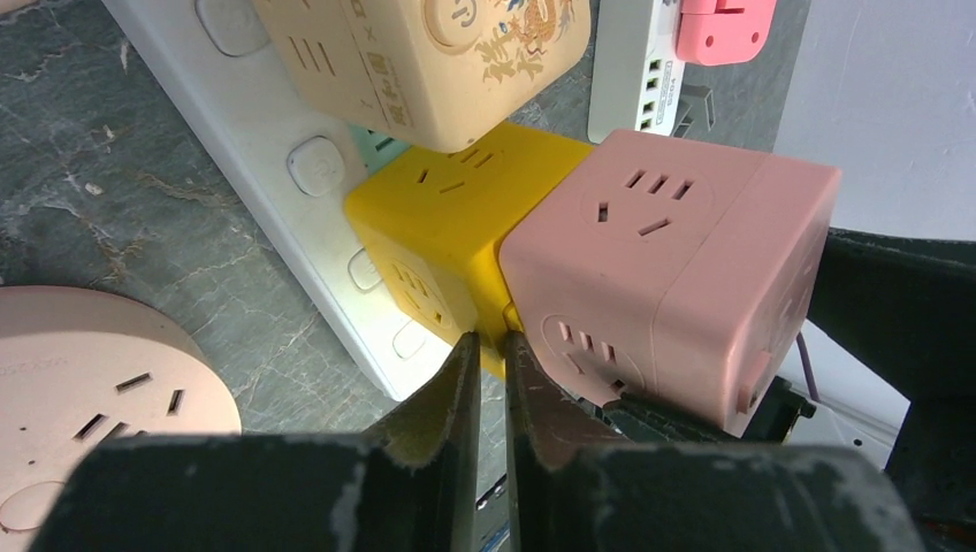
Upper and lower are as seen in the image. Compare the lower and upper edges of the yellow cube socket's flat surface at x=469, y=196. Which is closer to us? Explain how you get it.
Normal (right, down, forward): (-0.27, -0.61, -0.75)
Result: Lower
